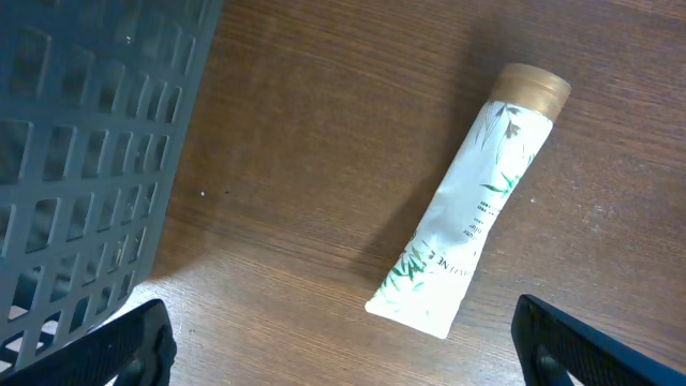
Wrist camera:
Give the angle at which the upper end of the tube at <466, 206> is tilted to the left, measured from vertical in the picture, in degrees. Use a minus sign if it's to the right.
-28
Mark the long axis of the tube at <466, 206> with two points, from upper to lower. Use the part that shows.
<539, 69> and <398, 331>
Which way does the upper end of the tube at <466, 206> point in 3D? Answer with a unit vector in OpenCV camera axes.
x=0.41, y=-0.89, z=-0.19
